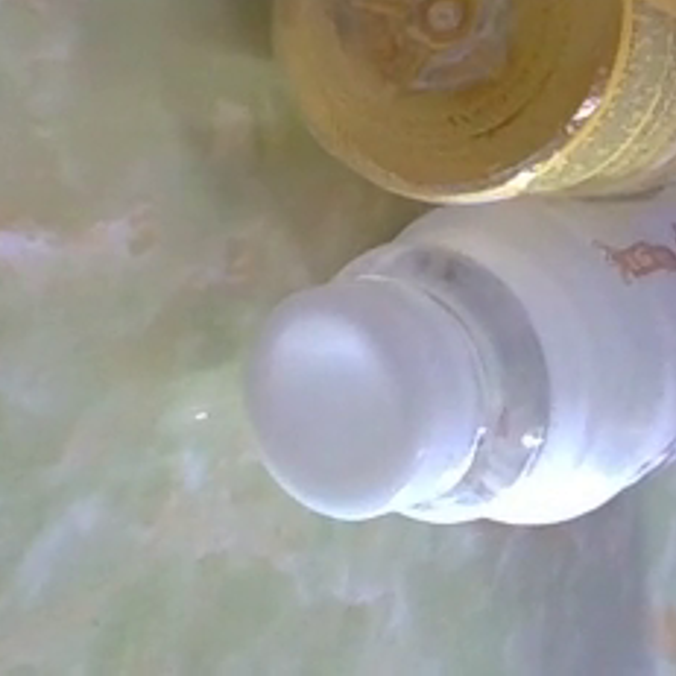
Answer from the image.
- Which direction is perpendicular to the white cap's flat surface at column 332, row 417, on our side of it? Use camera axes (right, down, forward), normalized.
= x=-0.49, y=0.15, z=-0.86
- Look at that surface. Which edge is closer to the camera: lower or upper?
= the upper edge
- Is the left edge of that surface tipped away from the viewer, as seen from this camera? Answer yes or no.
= yes
